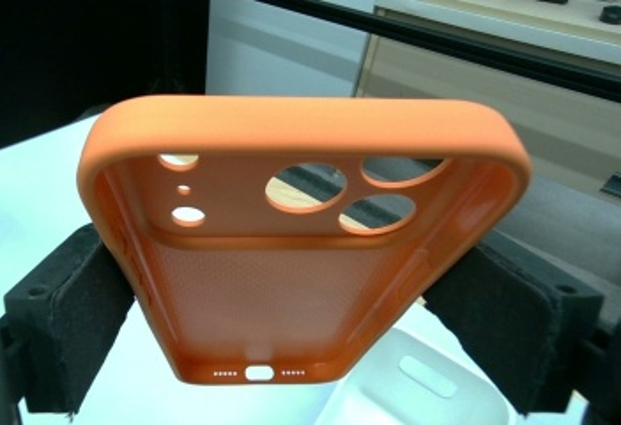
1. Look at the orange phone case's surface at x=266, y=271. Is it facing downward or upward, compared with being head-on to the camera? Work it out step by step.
Normal (right, down, forward): [0.11, 0.77, -0.63]
Result: down
